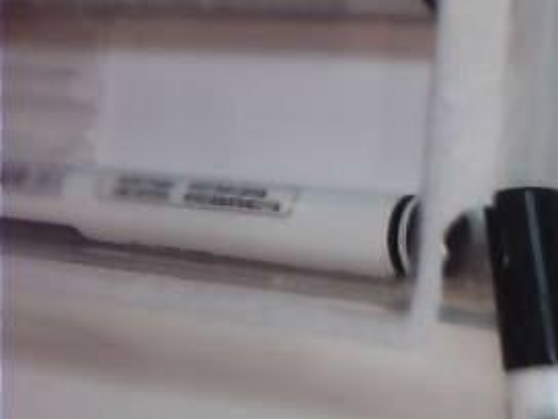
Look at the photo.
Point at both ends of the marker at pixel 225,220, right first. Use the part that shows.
416,247 and 2,190

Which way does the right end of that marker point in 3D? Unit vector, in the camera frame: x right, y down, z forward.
x=0.77, y=0.07, z=-0.63

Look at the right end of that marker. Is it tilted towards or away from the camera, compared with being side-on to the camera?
Towards the camera

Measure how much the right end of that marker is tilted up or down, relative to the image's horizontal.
Down by 8°

